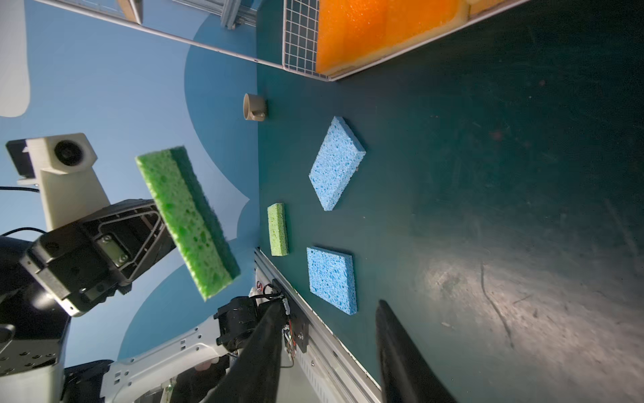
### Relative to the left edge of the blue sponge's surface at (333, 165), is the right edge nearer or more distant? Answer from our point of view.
Nearer

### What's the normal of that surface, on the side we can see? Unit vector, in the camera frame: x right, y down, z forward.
x=-0.85, y=0.07, z=-0.52

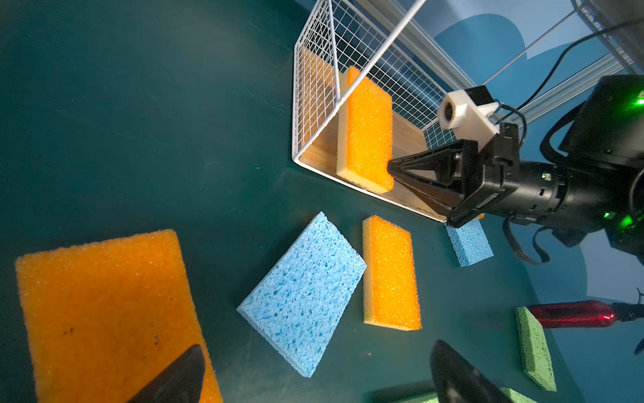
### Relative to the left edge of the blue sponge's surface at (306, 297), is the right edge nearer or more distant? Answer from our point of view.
More distant

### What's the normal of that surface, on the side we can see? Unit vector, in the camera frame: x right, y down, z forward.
x=0.58, y=-0.41, z=-0.70

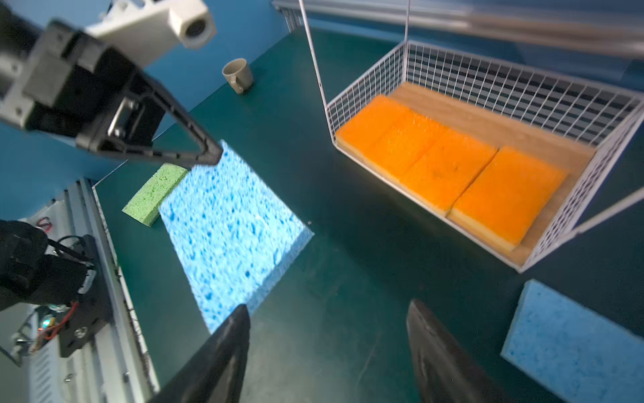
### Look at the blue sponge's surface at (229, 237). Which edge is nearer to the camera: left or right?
The right edge

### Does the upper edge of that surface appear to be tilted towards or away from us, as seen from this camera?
Away from us

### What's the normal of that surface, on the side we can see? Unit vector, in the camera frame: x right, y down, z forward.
x=-0.37, y=-0.34, z=-0.86

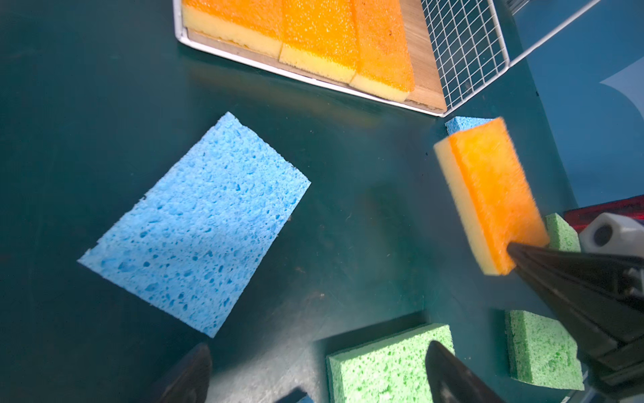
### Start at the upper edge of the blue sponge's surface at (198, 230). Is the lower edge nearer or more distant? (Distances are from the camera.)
Nearer

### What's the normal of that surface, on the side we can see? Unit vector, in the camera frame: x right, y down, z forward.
x=0.45, y=-0.30, z=-0.84

